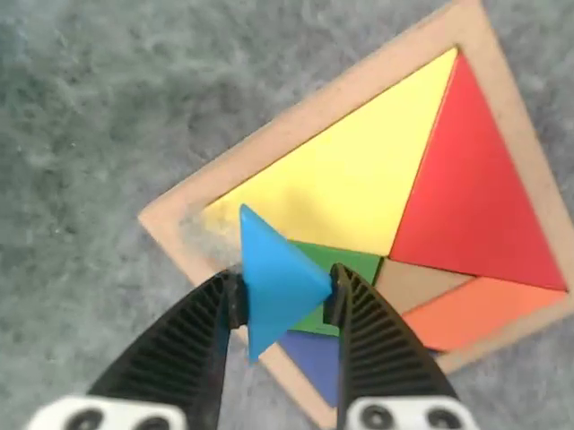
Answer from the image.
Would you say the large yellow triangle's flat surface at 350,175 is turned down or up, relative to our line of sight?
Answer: down
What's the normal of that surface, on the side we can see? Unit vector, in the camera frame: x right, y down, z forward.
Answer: x=0.03, y=0.37, z=-0.93
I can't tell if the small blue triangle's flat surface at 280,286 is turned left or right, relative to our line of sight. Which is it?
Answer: left
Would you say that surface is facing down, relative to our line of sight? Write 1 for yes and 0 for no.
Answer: 1
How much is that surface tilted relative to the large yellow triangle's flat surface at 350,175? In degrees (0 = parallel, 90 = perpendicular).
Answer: 8 degrees
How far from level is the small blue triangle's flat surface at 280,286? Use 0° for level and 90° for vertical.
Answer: 9 degrees
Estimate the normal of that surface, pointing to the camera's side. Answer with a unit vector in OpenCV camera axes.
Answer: x=-0.11, y=0.32, z=-0.94
